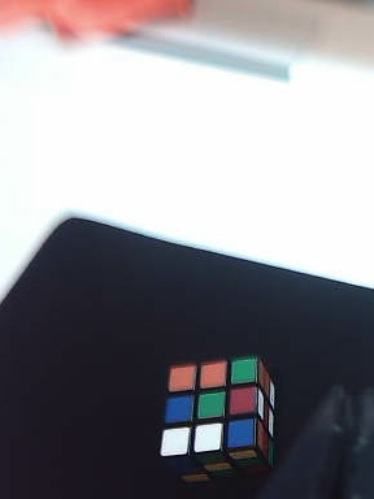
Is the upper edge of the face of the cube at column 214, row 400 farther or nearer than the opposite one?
farther

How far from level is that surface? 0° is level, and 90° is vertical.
0 degrees

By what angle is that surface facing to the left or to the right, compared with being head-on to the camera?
16 degrees left

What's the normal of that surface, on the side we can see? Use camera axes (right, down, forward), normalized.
(-0.29, -0.51, -0.81)

